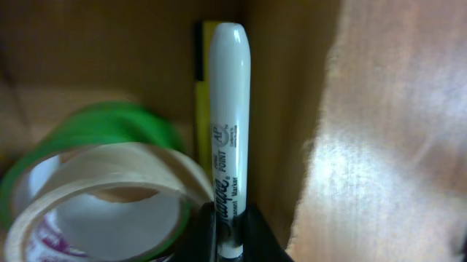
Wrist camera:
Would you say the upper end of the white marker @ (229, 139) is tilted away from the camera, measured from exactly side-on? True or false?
False.
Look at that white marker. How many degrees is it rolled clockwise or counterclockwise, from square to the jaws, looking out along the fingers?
0 deg.
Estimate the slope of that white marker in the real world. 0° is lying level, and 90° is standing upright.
2 deg.
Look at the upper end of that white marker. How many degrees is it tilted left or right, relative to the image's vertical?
0 deg.
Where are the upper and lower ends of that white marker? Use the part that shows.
(228, 23) and (230, 259)
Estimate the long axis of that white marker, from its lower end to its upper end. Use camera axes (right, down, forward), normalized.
x=0.00, y=-0.91, z=-0.41
